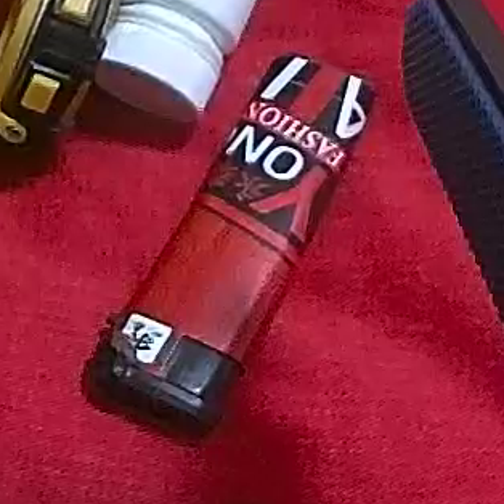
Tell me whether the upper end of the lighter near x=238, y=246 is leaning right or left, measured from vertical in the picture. right
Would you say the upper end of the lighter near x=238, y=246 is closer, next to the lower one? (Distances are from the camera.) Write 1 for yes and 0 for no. 0
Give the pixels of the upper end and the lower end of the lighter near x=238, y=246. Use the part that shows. x=333, y=63 and x=133, y=423
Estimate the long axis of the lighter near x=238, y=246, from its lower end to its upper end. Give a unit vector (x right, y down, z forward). (0.40, -0.79, 0.47)
